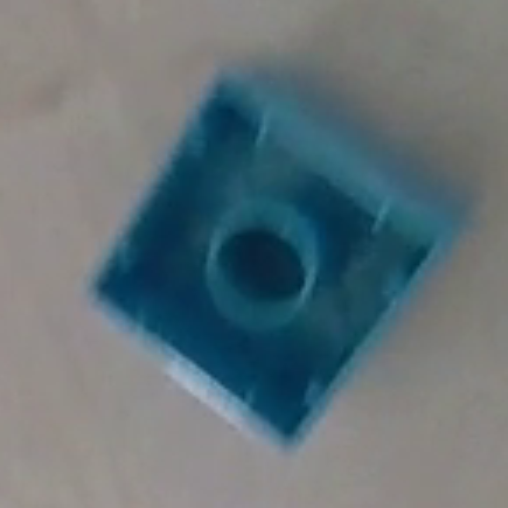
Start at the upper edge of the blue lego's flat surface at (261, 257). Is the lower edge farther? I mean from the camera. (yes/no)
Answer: Yes
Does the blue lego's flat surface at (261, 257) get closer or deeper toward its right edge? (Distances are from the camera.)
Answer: Closer
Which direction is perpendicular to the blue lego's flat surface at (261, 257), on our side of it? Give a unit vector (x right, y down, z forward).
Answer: (-0.29, 0.14, -0.95)
